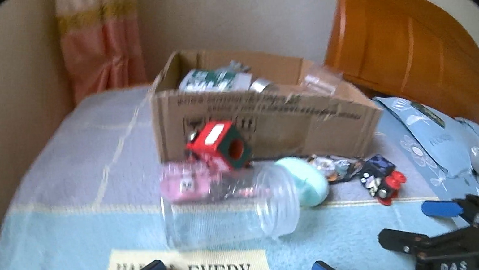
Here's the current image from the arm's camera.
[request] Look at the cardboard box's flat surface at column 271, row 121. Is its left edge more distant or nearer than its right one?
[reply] Nearer.
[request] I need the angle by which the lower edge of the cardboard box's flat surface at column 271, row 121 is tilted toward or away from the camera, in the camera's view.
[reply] Away by 29°.
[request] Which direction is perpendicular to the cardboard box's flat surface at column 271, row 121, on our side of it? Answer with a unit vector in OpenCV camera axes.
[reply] x=0.17, y=0.51, z=-0.84
